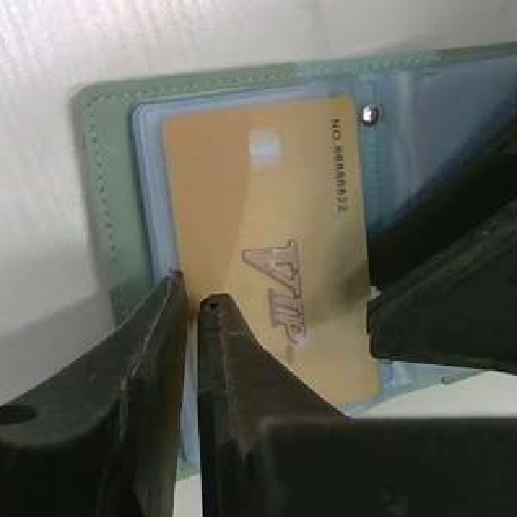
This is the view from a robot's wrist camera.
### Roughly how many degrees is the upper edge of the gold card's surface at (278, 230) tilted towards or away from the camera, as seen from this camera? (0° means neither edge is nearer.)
7 deg towards

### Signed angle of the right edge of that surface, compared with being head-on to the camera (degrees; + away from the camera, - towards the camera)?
25

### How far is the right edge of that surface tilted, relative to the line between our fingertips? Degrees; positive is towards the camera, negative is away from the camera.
-19

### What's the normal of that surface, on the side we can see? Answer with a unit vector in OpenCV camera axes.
x=0.39, y=0.15, z=-0.91

